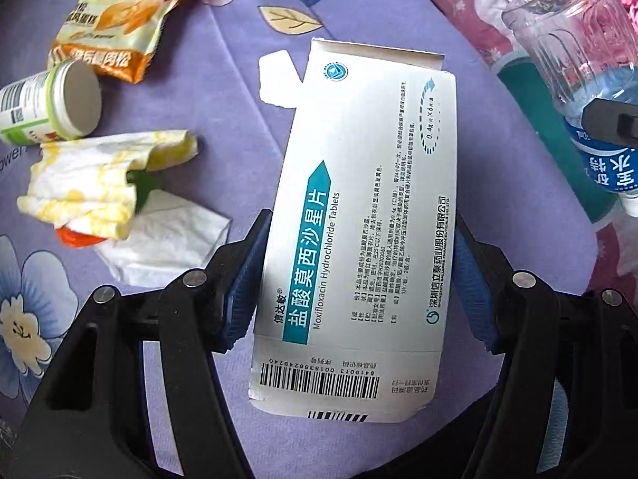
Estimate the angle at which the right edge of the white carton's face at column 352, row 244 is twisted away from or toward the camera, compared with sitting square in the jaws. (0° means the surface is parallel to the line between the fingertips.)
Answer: 5° away.
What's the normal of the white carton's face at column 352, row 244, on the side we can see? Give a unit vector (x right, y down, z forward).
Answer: x=0.00, y=-0.12, z=-0.99
